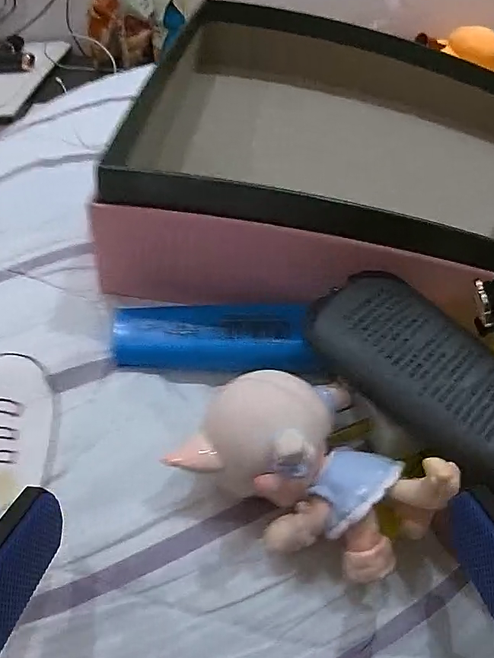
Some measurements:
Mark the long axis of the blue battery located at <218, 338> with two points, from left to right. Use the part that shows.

<111, 341> and <325, 336>

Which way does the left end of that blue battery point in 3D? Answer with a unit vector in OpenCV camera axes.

x=-0.99, y=0.02, z=-0.12

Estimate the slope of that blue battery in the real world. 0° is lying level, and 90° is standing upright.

3 degrees.

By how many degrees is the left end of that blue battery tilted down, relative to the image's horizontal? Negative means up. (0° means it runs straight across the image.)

1

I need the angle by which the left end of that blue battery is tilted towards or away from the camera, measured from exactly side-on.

4 degrees towards.

